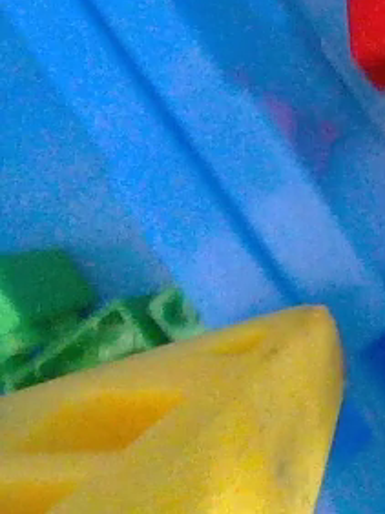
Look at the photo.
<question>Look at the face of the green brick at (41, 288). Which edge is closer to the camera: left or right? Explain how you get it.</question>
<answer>Normal (right, down, forward): x=0.74, y=-0.56, z=-0.37
Result: Left</answer>
